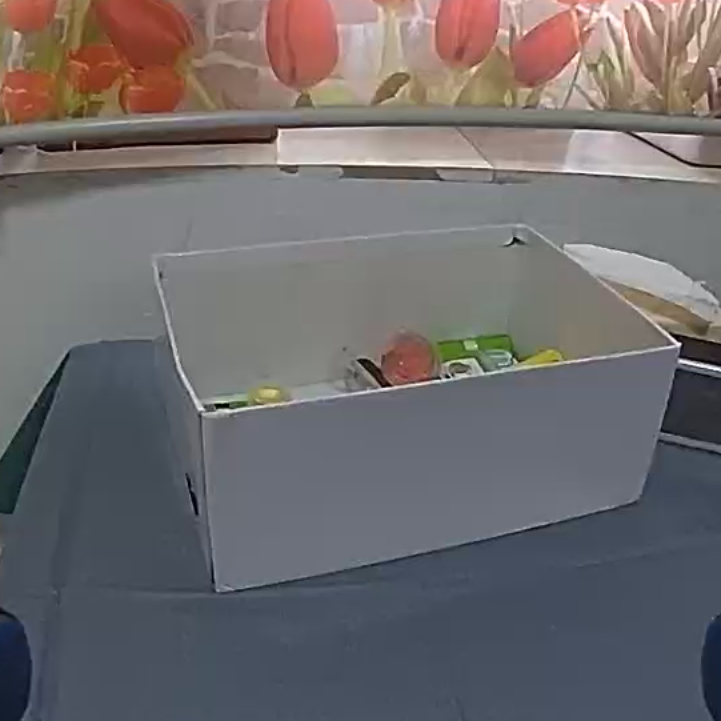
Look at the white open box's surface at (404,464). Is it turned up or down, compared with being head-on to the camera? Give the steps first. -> Normal (right, down, forward): x=0.31, y=0.48, z=-0.82
Result: down
